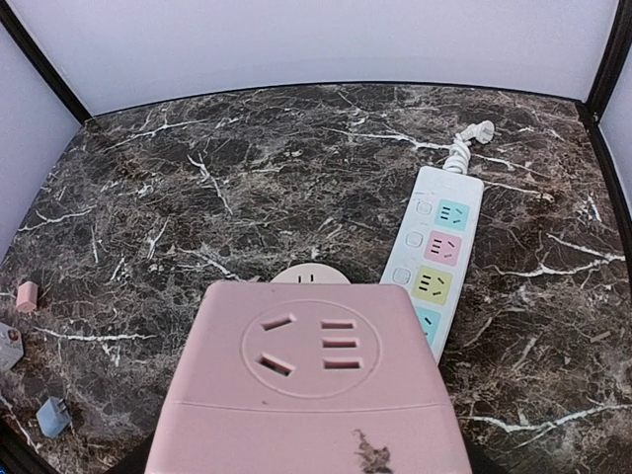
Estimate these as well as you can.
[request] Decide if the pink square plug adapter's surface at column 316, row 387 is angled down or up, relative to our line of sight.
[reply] Up.
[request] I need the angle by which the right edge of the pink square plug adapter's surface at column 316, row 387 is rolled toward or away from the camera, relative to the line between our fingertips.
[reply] 2 degrees away.
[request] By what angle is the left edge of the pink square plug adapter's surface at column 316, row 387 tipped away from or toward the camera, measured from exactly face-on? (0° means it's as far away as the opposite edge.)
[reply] 4 degrees toward.
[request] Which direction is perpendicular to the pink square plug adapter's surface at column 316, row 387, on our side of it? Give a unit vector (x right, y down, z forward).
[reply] [0.04, -0.89, -0.46]
